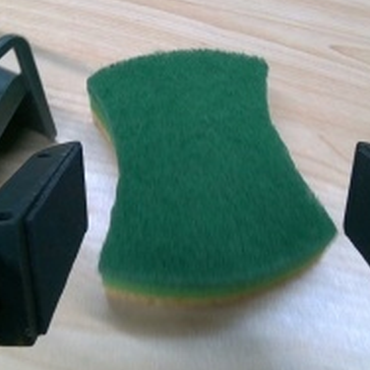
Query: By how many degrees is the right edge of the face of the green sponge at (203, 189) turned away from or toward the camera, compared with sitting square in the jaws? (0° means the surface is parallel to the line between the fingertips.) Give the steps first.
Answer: Normal (right, down, forward): (0.01, -0.50, -0.87)
Line between the fingertips: (1.00, 0.00, 0.01)
Result: 0°
